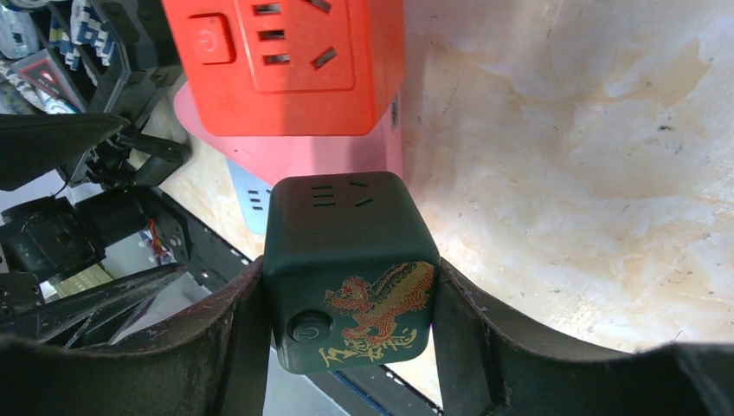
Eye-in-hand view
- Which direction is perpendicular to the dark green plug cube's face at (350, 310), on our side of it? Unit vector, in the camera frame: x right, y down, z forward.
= x=0.16, y=0.47, z=-0.87
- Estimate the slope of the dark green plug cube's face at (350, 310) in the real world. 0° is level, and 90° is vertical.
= 45°
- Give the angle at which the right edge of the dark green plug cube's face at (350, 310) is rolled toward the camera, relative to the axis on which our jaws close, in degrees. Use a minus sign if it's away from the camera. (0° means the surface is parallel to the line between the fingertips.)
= -9
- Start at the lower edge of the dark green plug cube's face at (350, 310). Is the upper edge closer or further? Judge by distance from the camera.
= Closer
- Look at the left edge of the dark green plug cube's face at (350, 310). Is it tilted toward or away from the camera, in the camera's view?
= Toward the camera
